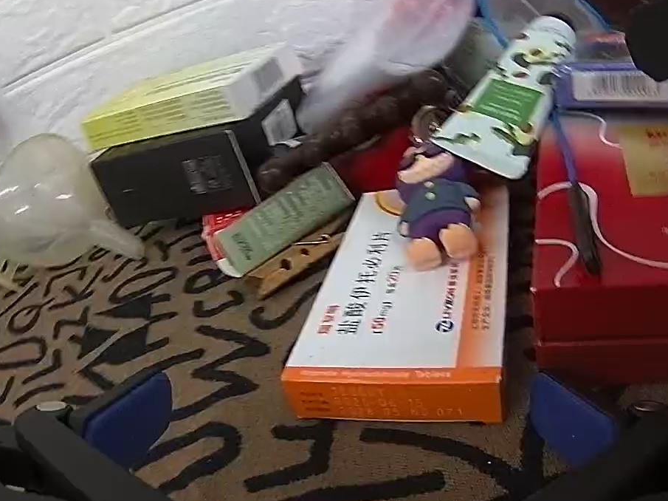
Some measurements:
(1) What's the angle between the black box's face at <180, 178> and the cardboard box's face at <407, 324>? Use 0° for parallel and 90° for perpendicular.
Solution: 85°
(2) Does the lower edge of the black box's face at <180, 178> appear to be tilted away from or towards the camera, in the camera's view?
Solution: Away
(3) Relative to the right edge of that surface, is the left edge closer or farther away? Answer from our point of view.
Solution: Farther away
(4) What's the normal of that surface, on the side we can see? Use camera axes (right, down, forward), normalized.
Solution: x=-0.27, y=0.56, z=-0.79
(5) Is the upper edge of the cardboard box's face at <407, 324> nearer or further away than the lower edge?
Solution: Further away
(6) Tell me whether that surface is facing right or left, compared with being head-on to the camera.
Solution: Left
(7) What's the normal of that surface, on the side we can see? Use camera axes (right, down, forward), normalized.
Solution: x=-0.25, y=-0.77, z=-0.58
